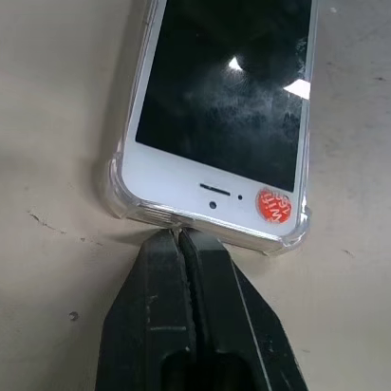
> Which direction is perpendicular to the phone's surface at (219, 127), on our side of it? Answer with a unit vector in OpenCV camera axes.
(0.43, -0.30, -0.85)
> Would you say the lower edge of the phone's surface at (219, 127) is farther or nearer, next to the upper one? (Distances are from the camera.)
Nearer.
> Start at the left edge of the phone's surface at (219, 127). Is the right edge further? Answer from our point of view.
Yes.
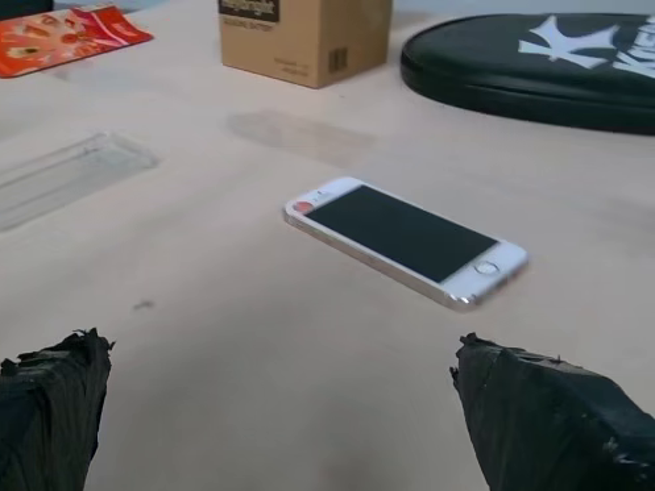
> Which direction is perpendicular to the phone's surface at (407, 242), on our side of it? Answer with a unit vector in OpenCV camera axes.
(0.02, -0.84, -0.55)
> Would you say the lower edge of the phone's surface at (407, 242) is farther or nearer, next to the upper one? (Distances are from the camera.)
Nearer.
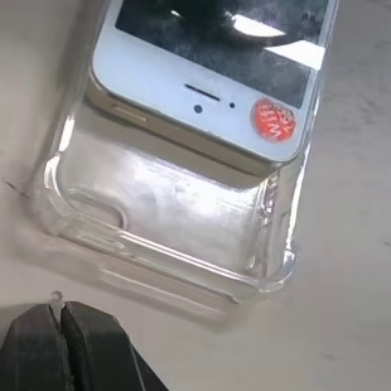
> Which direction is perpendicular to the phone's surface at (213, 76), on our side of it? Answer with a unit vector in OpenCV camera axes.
(0.47, -0.35, -0.81)
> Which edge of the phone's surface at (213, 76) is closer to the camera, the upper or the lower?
Lower.
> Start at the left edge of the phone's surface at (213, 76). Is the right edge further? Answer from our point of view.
Yes.
